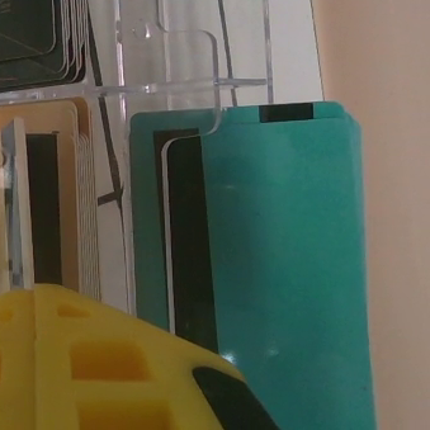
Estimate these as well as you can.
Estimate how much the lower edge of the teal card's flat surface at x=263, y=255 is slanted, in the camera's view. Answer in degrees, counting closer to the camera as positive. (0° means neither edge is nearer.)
-14

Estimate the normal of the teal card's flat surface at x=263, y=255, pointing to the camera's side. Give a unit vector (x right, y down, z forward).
x=-0.09, y=0.17, z=-0.98

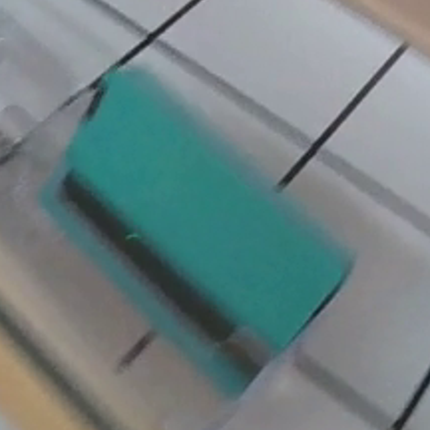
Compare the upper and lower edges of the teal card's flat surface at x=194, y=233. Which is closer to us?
Upper.

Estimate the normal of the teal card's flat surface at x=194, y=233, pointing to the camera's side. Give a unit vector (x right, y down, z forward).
x=-0.47, y=0.13, z=-0.88

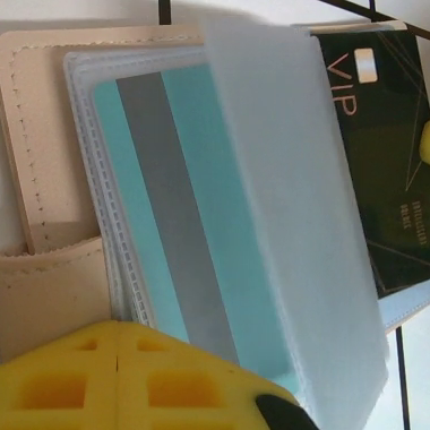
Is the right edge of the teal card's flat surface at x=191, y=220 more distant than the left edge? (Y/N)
Y

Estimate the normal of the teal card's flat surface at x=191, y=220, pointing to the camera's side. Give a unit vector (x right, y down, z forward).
x=0.67, y=-0.04, z=-0.74

